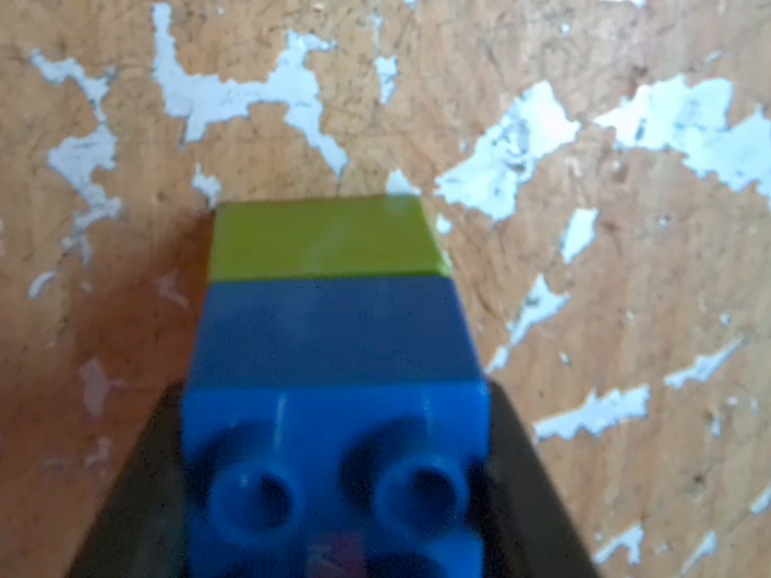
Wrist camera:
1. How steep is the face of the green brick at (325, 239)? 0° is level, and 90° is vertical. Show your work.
Normal (right, down, forward): x=0.00, y=-0.86, z=-0.52
Up: x=0.17, y=0.54, z=-0.82
Result: 88 degrees
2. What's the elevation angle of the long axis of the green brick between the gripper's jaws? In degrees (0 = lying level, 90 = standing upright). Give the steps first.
Ends: right (447, 234); left (209, 244)
Axis, left to right (right, down, forward): x=0.99, y=-0.05, z=0.09
Up: x=0.17, y=0.54, z=-0.82
Result: 4 degrees
